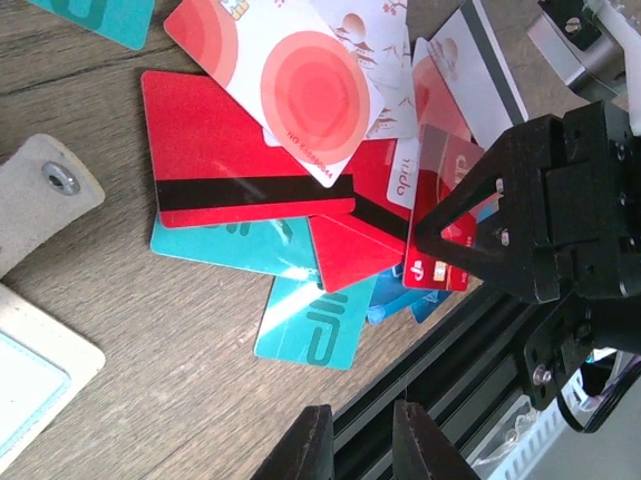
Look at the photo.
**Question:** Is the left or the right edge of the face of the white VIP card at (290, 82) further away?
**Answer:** The right edge.

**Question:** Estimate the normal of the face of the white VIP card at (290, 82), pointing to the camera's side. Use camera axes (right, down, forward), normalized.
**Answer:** [0.51, 0.06, -0.86]

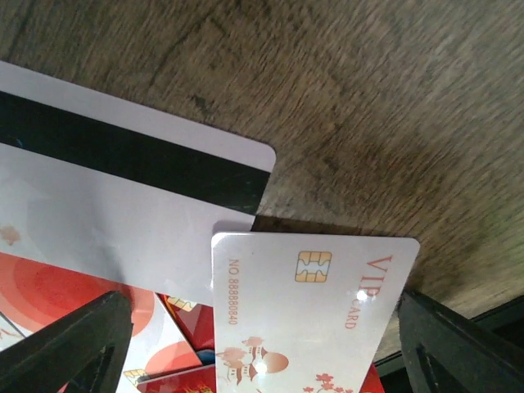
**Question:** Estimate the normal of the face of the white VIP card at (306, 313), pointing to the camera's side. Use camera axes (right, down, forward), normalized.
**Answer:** [-0.02, 0.51, -0.86]

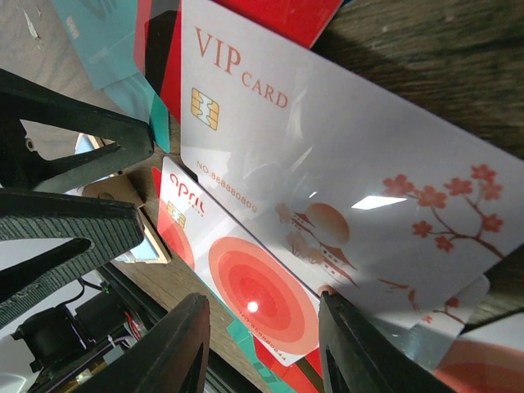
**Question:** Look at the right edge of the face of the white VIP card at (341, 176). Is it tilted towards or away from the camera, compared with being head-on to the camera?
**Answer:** Towards the camera.

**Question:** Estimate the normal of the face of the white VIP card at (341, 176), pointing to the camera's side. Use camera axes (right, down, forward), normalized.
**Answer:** [-0.67, 0.45, -0.60]

